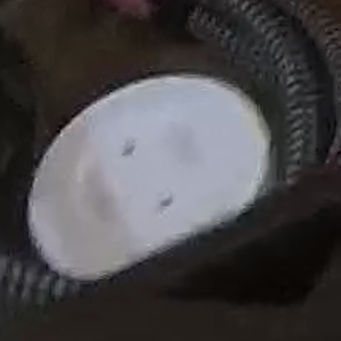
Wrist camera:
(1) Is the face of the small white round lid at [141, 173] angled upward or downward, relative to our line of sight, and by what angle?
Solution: 39° upward
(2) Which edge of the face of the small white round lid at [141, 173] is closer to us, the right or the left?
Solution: the right edge
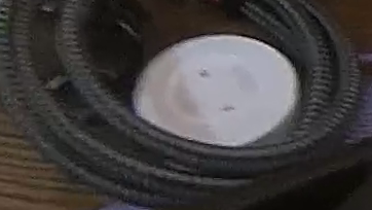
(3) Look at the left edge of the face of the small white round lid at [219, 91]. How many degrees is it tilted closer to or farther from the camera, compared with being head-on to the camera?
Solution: 11° farther from the camera
